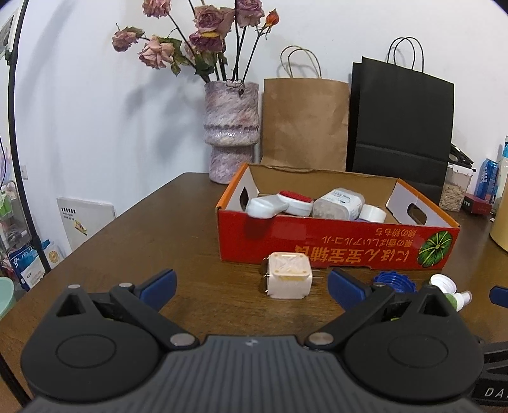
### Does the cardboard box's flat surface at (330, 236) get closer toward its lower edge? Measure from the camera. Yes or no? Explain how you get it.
Normal (right, down, forward): x=-0.10, y=0.45, z=-0.89
Result: no

